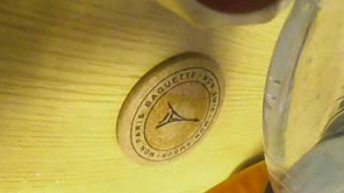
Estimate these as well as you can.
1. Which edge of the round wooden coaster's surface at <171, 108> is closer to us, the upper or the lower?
upper
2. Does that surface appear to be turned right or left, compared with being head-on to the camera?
right
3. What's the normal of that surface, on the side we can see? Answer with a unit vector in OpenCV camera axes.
[0.66, 0.48, -0.58]
